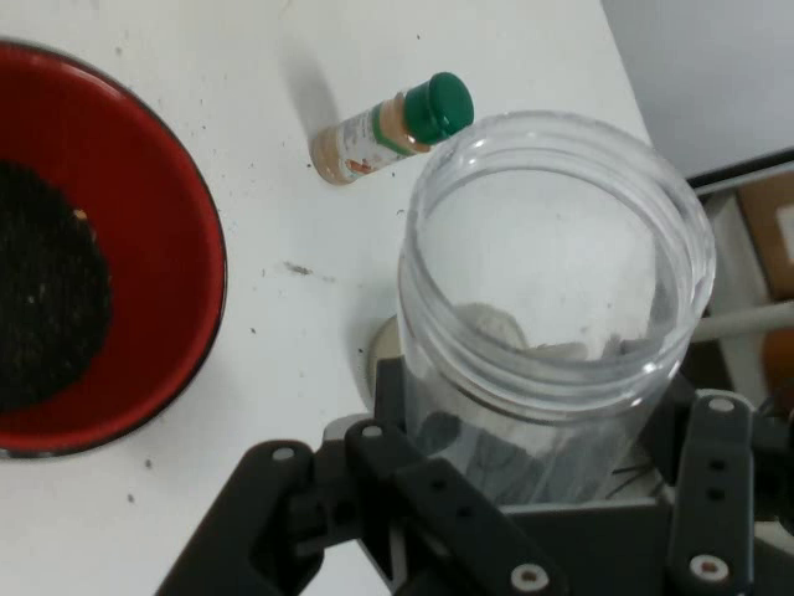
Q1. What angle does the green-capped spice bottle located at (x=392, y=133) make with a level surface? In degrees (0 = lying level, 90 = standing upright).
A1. 88 degrees

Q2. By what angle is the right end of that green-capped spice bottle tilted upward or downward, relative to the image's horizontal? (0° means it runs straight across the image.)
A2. Upward by 25 degrees

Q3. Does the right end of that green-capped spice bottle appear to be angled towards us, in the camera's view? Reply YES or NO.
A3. YES

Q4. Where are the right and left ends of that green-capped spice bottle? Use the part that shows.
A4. (x=470, y=97) and (x=315, y=168)

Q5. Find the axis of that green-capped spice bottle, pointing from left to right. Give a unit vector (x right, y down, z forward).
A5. x=0.74, y=-0.19, z=-0.65

